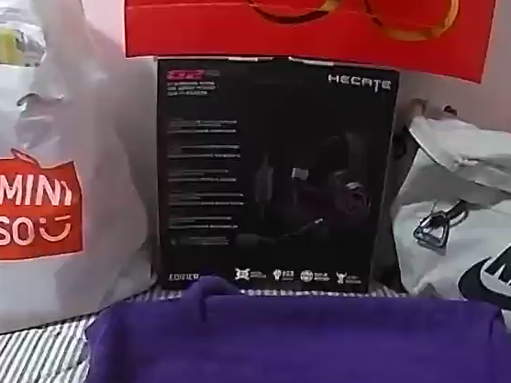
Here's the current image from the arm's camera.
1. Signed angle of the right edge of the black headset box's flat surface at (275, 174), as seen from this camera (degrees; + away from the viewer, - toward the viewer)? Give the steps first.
Normal (right, down, forward): x=0.03, y=0.29, z=-0.96
Result: 4
